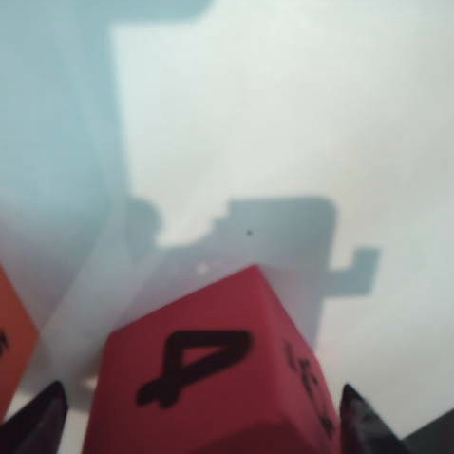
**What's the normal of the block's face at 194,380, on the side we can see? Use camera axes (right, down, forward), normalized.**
(-0.47, -0.76, -0.45)

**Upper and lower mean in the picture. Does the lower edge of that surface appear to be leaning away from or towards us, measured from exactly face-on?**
towards

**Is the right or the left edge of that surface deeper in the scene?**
left

